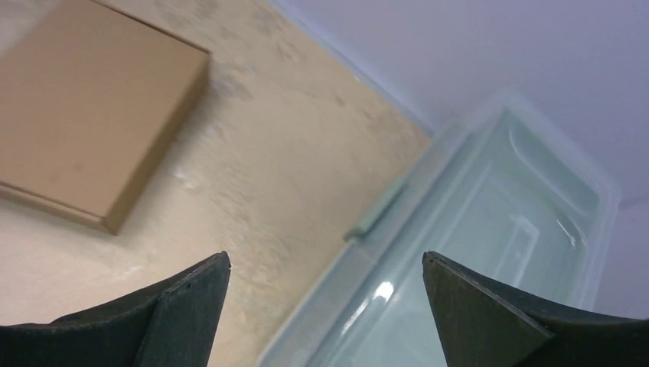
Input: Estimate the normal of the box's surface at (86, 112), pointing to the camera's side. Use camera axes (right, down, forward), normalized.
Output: (0.31, -0.38, -0.87)
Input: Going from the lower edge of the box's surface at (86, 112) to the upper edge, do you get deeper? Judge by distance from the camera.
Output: yes
